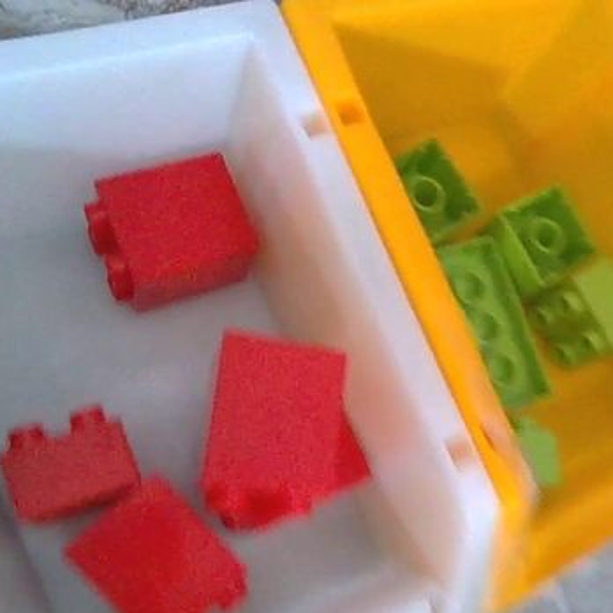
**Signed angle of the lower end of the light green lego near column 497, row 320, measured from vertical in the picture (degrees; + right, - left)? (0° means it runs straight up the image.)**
22

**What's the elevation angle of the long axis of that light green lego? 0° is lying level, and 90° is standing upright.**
1 degree

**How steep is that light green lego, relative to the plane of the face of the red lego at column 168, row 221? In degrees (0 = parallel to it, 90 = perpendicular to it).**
2 degrees

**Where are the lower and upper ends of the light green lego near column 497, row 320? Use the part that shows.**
column 531, row 402 and column 463, row 237

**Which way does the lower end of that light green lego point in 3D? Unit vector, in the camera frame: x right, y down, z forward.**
[0.36, 0.91, -0.23]

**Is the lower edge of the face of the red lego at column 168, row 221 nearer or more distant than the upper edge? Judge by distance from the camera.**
nearer

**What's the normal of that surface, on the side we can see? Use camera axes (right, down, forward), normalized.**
[0.25, -0.29, -0.92]

